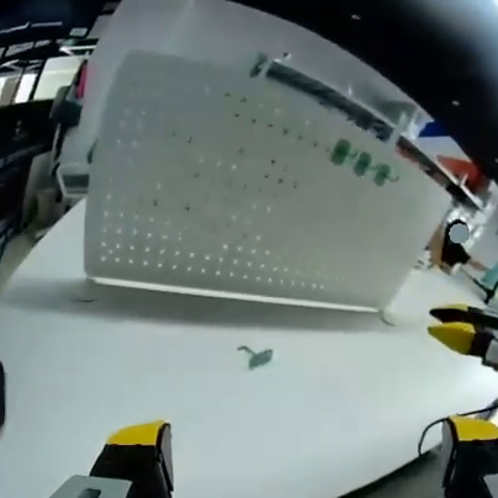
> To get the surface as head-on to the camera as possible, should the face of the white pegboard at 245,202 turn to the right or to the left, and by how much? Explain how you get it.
Normal (right, down, forward): (0.21, 0.46, -0.86)
Result: Turn it to the left by 12°.
